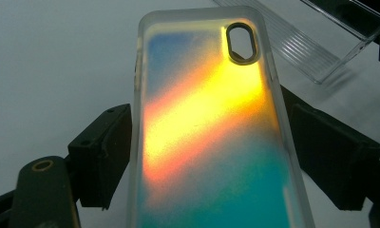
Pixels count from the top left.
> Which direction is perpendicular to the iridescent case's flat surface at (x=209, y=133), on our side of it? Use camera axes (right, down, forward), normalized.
[-0.04, -0.37, -0.93]
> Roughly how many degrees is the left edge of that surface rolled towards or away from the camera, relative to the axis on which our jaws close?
away from the camera by 3 degrees
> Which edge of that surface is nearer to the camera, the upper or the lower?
the lower edge
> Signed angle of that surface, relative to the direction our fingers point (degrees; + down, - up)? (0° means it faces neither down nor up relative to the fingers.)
-40
